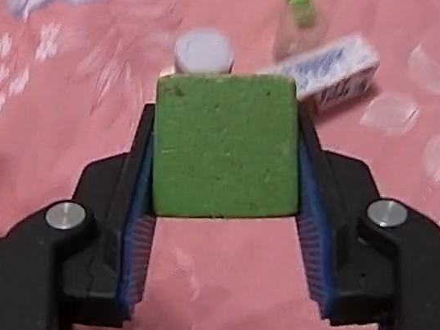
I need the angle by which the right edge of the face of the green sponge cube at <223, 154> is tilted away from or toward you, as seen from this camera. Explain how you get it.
Normal (right, down, forward): x=-0.01, y=-0.06, z=-1.00
Result: 0°
